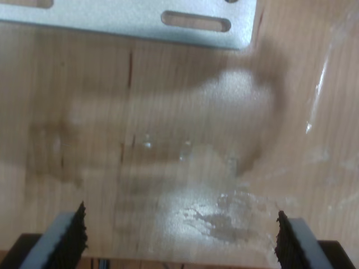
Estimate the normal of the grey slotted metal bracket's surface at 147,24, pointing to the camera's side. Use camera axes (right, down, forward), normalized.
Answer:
x=0.07, y=0.27, z=-0.96
